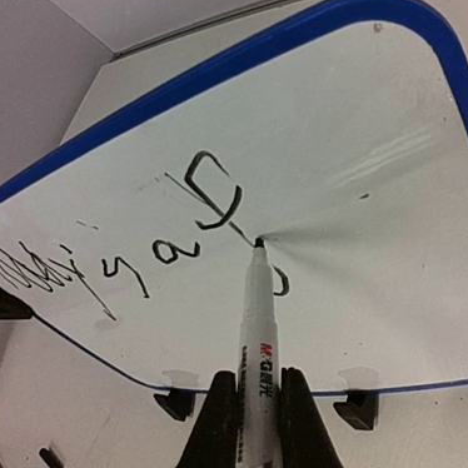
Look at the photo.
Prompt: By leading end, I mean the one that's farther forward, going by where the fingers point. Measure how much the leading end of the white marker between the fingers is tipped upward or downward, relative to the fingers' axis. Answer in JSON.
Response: {"direction": "down", "degrees": 5}

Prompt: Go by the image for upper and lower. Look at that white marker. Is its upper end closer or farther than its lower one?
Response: Farther.

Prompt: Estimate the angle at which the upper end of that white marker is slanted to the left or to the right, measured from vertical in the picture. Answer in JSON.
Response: {"direction": "right", "degrees": 1}

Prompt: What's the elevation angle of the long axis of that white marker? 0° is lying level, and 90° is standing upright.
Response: 27°.

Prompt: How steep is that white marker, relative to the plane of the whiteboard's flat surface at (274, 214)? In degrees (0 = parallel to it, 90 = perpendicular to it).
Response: 64°.

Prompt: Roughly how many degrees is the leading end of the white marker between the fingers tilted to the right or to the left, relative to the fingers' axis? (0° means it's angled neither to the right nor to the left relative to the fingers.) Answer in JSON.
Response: {"direction": "right", "degrees": 1}

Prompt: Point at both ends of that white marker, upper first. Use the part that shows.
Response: (261, 239) and (256, 467)

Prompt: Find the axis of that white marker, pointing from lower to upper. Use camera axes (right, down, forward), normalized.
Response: x=0.07, y=-0.49, z=0.87

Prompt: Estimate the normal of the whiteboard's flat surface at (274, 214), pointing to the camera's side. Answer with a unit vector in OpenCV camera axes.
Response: x=-0.25, y=0.78, z=-0.58

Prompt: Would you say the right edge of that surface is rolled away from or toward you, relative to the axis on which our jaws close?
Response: Toward.

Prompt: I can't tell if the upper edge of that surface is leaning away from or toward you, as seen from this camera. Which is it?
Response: Toward.

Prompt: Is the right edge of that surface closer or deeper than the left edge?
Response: Closer.

